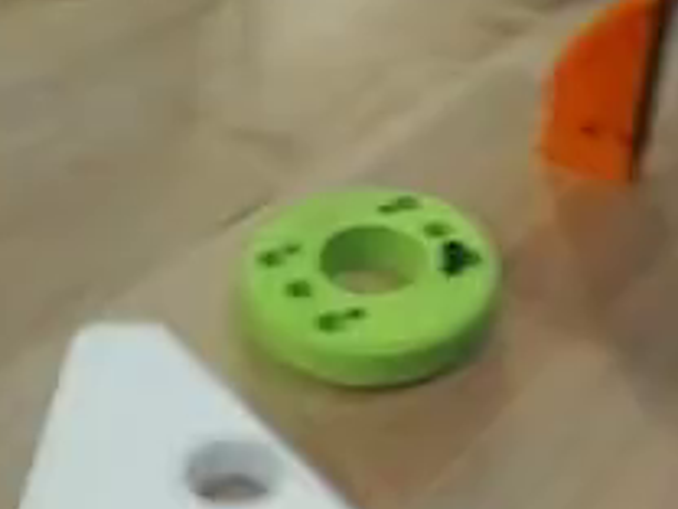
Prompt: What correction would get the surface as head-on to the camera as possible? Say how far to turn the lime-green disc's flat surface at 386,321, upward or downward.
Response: Turn it 46° down.

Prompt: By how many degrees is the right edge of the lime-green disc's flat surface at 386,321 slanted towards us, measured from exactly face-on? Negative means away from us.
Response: 0

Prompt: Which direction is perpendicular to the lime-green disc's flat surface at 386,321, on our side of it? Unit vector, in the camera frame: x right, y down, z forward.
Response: (-0.02, -0.76, -0.65)

